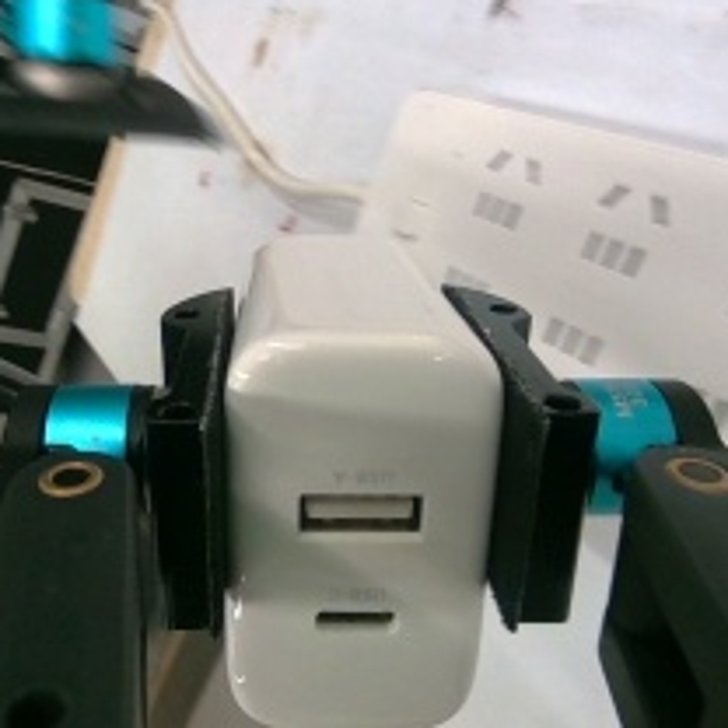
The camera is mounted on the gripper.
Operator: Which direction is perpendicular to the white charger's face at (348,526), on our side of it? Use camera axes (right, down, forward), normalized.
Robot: (0.14, 0.34, -0.93)
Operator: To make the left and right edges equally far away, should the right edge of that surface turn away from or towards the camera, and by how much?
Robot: turn it 7 degrees towards the camera
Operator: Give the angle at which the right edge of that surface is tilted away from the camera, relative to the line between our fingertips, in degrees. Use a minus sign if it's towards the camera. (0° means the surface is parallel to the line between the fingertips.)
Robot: 0
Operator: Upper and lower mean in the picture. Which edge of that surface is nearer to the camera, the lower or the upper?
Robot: upper
